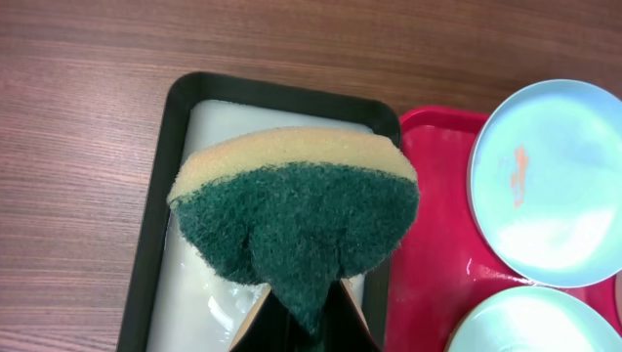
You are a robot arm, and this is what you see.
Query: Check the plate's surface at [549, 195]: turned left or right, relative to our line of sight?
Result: Right
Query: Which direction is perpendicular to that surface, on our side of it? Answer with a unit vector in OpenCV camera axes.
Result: [0.09, -0.04, -0.99]
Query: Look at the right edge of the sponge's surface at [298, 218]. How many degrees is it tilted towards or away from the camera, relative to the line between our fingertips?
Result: 5 degrees away from the camera
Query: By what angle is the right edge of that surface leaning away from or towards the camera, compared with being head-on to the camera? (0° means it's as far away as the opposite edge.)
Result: 4 degrees away from the camera
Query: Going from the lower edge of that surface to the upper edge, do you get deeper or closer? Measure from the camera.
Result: Closer
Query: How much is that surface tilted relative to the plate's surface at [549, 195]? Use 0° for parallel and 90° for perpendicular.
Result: 21 degrees
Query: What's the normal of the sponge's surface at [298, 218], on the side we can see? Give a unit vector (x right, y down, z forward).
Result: [0.09, 0.32, -0.94]
